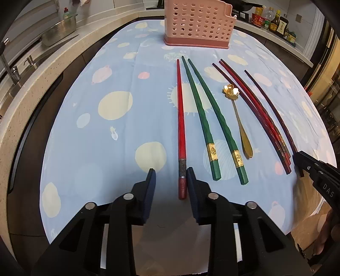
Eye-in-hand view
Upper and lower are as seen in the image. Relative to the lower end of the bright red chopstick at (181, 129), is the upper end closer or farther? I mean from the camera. Farther
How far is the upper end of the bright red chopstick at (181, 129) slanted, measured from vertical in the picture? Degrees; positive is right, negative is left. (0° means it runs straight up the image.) -2
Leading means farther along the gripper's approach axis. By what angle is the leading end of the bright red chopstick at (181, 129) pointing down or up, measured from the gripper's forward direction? 47° up
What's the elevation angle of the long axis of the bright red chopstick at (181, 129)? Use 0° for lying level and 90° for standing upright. 0°
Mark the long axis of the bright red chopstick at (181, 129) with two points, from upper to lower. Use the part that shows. (177, 59) and (182, 200)
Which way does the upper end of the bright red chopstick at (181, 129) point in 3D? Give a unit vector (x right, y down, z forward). x=0.01, y=-0.88, z=0.47
